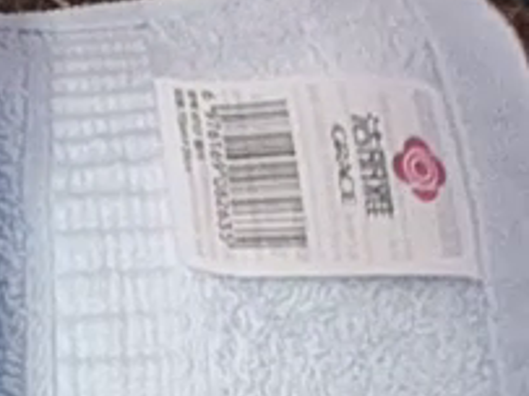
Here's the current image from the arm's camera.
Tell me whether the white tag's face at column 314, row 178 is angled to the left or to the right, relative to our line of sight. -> Right
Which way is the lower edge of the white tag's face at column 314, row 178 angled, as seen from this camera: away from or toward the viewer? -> Toward
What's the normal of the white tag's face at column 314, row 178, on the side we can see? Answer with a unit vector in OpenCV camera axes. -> [0.17, -0.53, -0.83]
